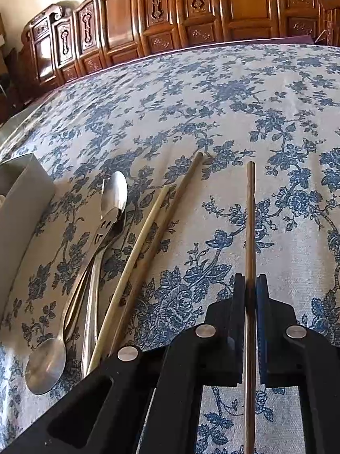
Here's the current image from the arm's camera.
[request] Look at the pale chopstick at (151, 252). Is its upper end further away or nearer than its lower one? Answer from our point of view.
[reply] further away
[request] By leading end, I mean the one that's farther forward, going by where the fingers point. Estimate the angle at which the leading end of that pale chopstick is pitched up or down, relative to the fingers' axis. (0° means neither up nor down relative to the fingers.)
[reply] up by 41°
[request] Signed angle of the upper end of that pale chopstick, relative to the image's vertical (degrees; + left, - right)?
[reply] -24
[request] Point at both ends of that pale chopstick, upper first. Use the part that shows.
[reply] (201, 152) and (111, 356)
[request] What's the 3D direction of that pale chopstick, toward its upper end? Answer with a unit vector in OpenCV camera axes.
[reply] x=0.39, y=-0.82, z=0.43
